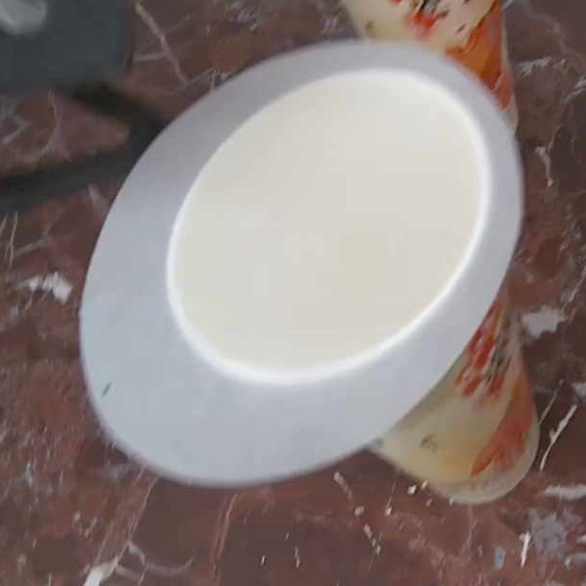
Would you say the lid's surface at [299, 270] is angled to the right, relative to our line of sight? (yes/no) no
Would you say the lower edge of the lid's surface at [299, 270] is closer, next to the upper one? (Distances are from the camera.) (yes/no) yes
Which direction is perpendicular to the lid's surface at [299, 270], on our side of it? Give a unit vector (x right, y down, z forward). [-0.45, -0.49, -0.74]
